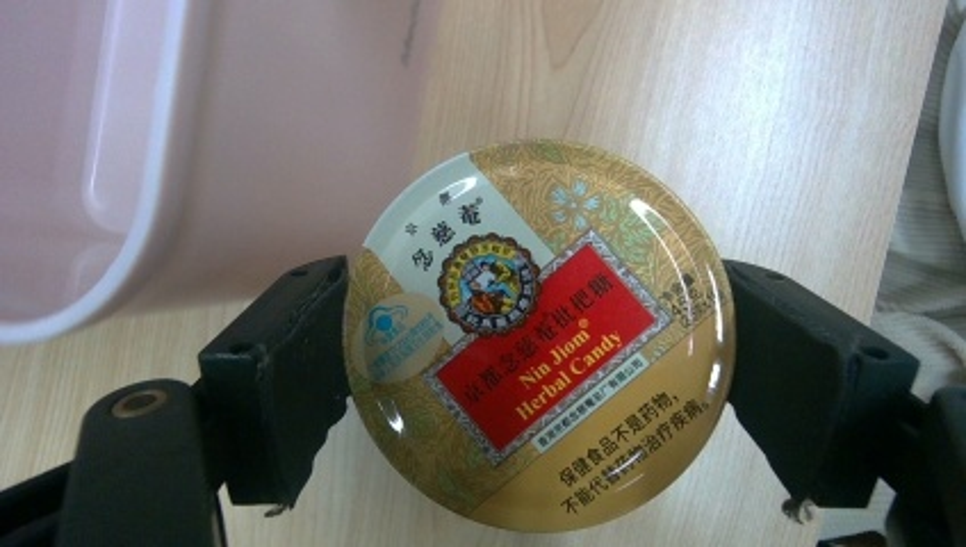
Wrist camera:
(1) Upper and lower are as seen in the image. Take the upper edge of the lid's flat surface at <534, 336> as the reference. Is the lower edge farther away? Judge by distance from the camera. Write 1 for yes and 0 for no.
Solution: 1
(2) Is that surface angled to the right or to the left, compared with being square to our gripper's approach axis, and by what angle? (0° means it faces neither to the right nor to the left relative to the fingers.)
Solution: 6 degrees left
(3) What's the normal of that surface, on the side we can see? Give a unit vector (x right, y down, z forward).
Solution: [-0.10, 0.08, -0.99]
